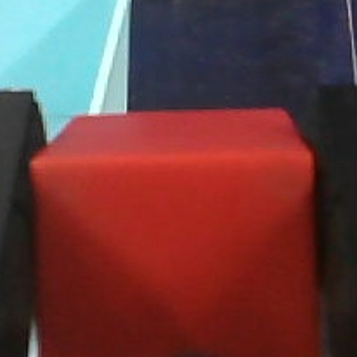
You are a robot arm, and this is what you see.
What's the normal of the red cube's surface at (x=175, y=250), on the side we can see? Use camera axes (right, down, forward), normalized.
x=0.04, y=0.43, z=-0.90

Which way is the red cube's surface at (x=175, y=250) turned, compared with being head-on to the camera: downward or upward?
Down

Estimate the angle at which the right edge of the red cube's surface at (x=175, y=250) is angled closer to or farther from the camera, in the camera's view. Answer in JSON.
{"direction": "farther", "degrees": 2}

